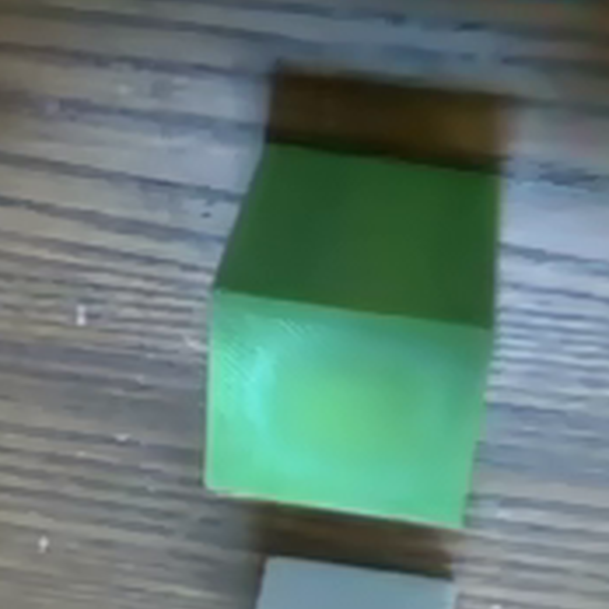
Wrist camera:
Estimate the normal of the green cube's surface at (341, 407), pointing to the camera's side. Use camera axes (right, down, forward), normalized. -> (-0.16, 0.54, -0.83)
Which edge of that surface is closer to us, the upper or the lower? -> Upper
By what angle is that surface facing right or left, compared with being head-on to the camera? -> Left by 10°
